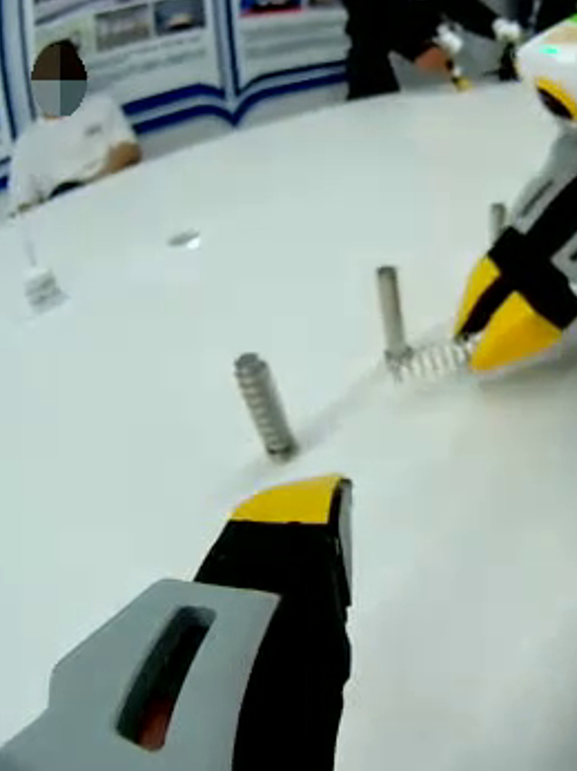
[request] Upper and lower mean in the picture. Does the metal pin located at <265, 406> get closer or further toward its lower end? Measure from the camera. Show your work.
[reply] Ends: lower <286, 458>; upper <245, 354>
Axis, upper to lower (right, down, forward): x=0.23, y=0.75, z=0.62
Result: further
